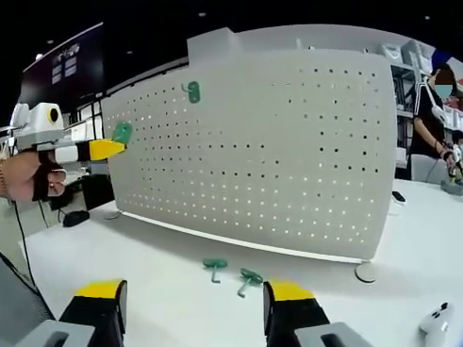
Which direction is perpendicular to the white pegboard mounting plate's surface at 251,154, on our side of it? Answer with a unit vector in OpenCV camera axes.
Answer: (-0.39, 0.22, -0.89)
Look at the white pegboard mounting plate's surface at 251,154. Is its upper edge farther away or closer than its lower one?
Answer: Closer.
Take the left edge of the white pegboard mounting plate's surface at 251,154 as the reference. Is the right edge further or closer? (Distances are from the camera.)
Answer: Closer.
